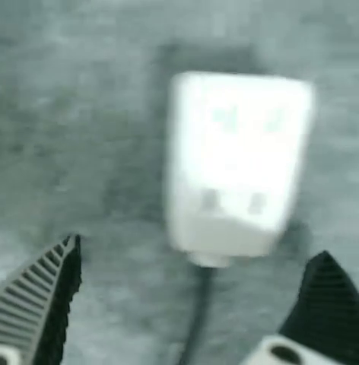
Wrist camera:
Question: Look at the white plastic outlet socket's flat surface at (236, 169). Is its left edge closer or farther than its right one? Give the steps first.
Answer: Normal (right, down, forward): (0.08, 0.35, -0.93)
Result: Closer.

